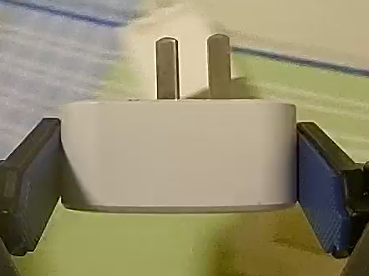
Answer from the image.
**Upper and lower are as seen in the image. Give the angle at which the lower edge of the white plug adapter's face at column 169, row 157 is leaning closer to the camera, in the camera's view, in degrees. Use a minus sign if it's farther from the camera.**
-3

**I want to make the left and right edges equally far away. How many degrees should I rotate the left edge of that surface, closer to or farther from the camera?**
Turn it closer to the camera by 5°.

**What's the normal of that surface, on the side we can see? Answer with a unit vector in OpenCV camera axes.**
[-0.06, 0.03, -1.00]

